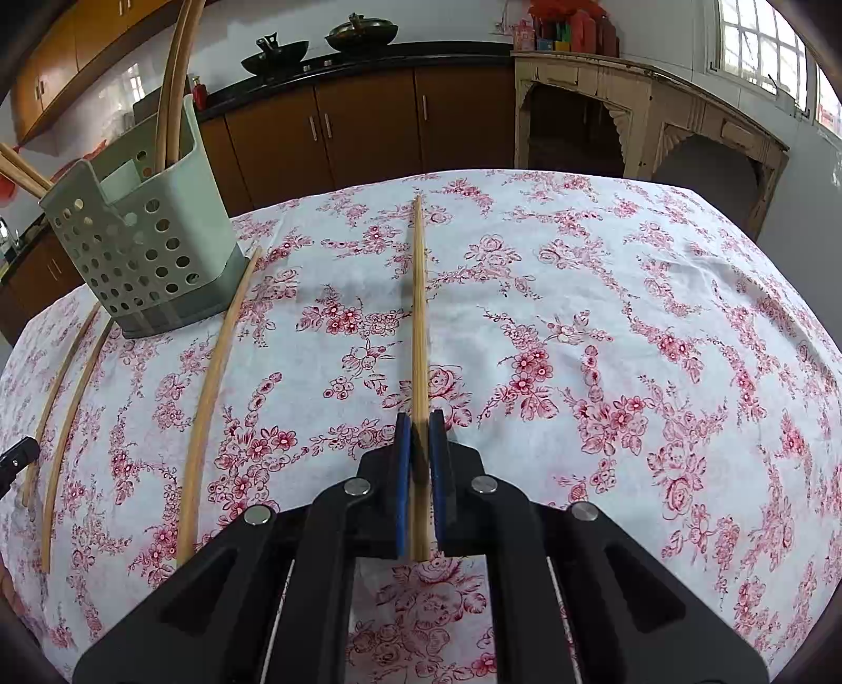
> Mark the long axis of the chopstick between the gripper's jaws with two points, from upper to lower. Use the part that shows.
(x=418, y=194) and (x=422, y=561)
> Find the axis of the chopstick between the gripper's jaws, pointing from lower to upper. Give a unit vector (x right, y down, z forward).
x=-0.01, y=-0.75, z=0.66
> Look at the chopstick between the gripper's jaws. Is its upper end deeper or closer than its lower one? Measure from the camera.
deeper
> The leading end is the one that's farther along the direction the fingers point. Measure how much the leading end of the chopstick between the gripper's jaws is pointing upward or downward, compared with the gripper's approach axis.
up by 34 deg
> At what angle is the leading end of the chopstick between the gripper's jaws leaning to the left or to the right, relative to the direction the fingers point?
left by 1 deg
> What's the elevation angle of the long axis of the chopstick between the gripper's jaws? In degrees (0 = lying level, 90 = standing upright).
1 deg
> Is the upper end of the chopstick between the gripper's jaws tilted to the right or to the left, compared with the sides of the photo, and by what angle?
left by 1 deg
